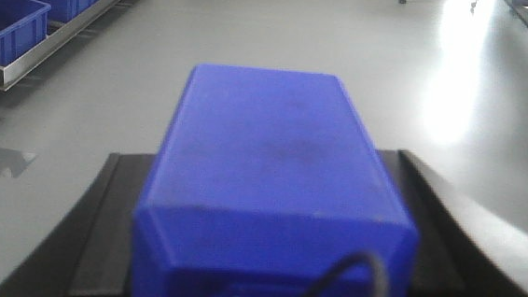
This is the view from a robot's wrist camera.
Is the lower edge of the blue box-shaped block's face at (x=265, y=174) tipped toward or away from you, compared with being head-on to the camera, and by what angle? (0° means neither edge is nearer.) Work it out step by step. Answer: Normal (right, down, forward): x=0.05, y=-0.82, z=-0.56
Result: Toward me by 53 degrees
